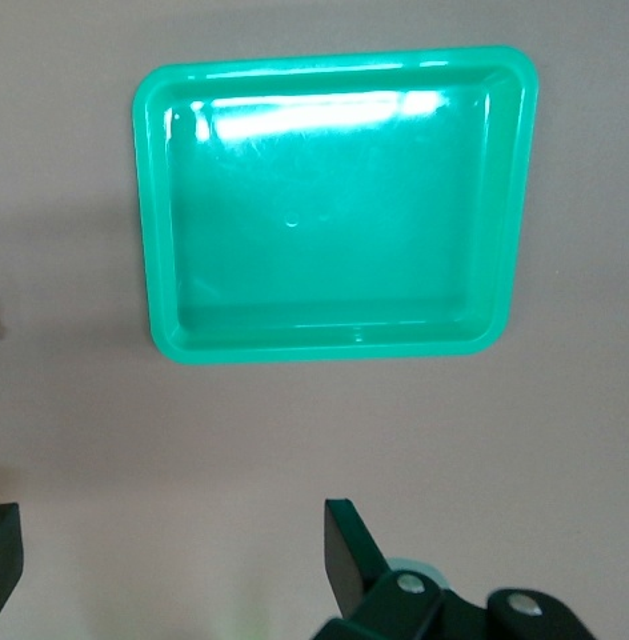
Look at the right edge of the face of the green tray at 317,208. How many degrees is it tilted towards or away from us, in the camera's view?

away from us by 9°

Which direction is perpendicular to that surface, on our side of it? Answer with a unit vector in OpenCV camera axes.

x=0.15, y=0.31, z=-0.94

